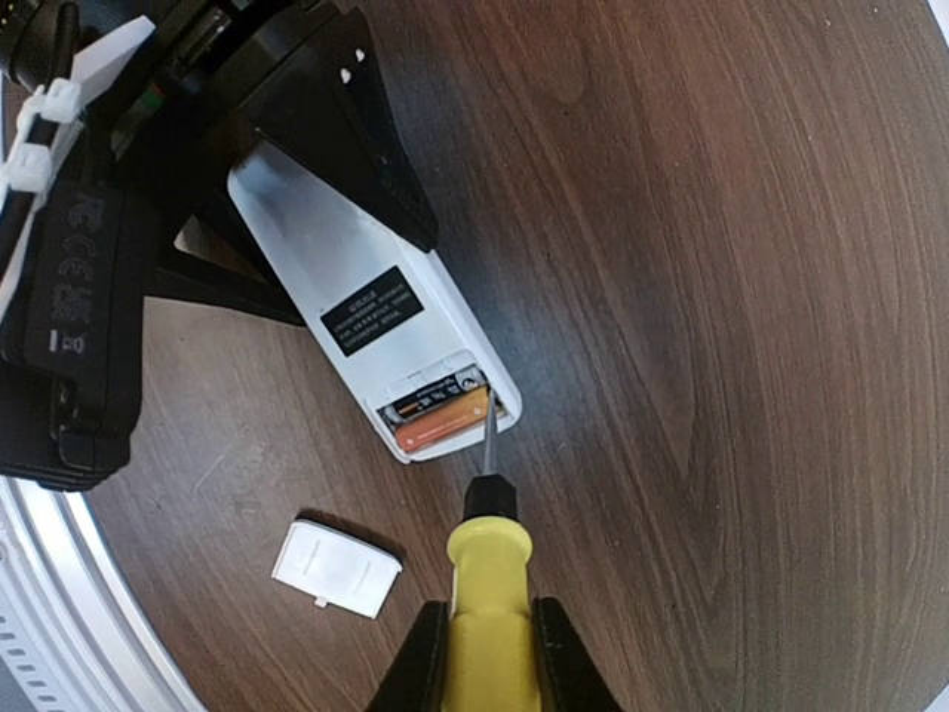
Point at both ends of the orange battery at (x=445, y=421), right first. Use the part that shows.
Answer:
(x=492, y=398) and (x=398, y=443)
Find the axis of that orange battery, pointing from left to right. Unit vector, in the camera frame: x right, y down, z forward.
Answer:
[0.82, -0.44, -0.37]
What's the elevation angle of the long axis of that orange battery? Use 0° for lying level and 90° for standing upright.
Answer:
28 degrees
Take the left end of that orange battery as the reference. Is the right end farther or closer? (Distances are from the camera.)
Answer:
closer
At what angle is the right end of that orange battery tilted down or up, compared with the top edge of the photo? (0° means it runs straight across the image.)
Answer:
up by 26 degrees
